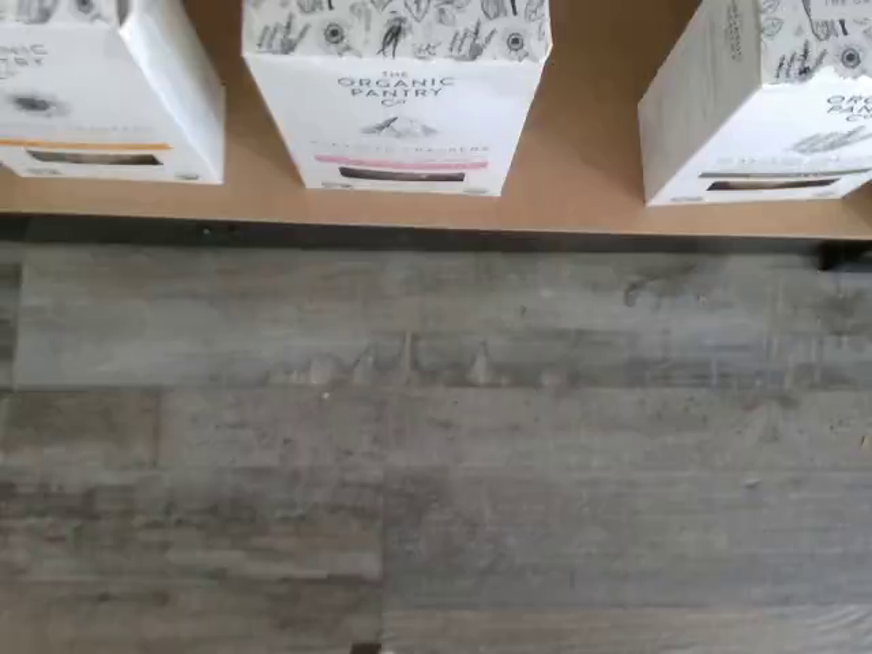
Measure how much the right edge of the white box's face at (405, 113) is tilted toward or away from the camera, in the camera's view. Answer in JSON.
{"direction": "toward", "degrees": 3}
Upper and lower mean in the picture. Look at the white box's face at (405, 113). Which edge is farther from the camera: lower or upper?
the lower edge
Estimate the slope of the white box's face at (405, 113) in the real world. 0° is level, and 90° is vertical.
89 deg
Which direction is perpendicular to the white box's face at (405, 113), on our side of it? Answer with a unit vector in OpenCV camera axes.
(-0.01, 0.99, -0.14)
